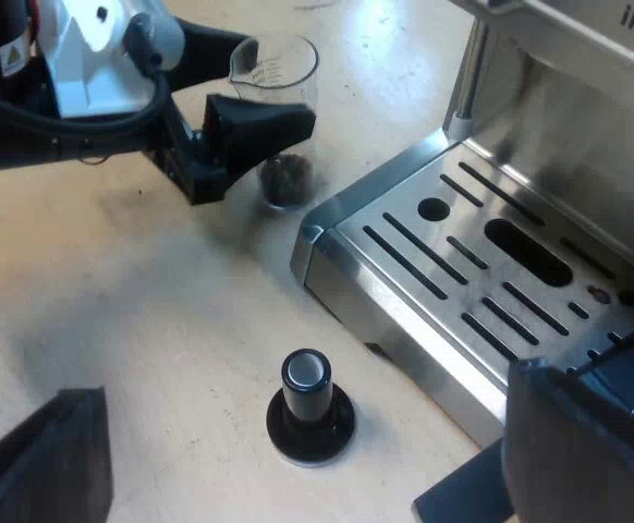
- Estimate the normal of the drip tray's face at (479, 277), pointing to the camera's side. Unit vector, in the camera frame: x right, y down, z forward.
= (-0.03, -0.58, -0.81)
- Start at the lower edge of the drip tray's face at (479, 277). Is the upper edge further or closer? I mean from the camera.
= further
